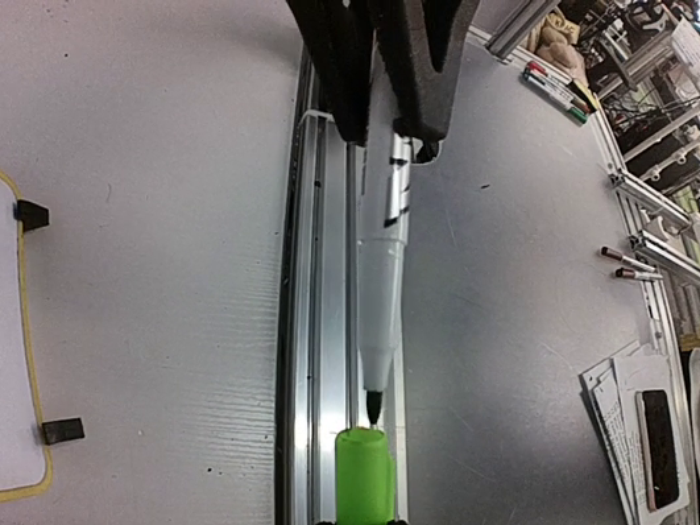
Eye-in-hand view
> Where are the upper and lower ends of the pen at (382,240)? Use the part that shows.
(389,55) and (373,425)
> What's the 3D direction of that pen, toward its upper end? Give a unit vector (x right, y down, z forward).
[0.05, -0.99, 0.10]
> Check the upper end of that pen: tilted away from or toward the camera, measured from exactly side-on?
Away
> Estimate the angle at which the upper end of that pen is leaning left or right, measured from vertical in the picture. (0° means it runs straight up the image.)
2 degrees right
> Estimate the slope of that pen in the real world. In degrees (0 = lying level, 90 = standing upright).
21 degrees
